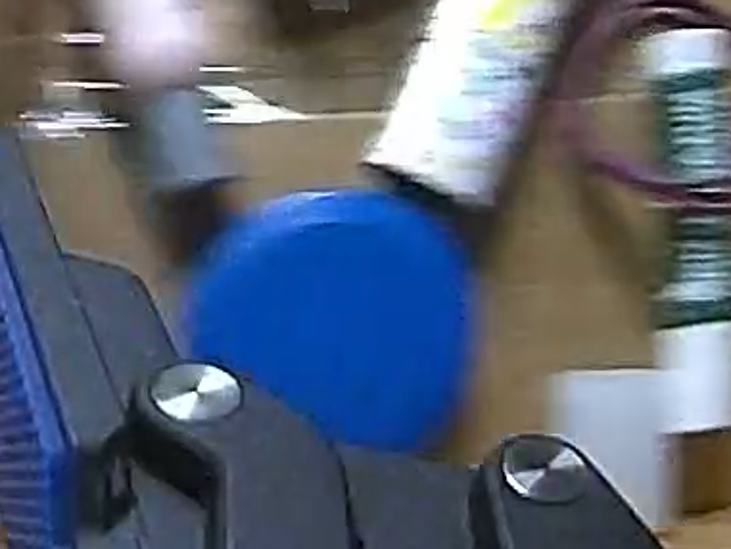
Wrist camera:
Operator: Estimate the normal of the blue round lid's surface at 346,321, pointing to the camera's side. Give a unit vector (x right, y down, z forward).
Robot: x=0.17, y=-0.08, z=-0.98
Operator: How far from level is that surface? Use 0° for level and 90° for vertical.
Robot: 3 deg.
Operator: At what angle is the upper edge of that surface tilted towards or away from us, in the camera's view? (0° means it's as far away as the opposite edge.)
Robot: Away from us by 2 deg.
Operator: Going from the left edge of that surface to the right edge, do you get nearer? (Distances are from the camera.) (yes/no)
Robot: No.
